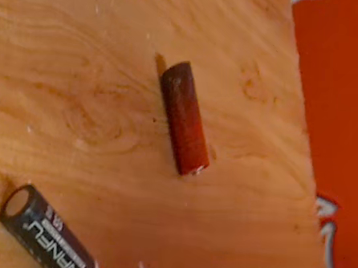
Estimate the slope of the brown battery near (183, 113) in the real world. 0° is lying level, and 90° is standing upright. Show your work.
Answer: Ends: upper (170, 50); lower (195, 173)
Axis, lower to upper (right, down, forward): x=-0.29, y=-0.94, z=0.20
Up: x=0.89, y=-0.32, z=-0.32
Result: 1°.
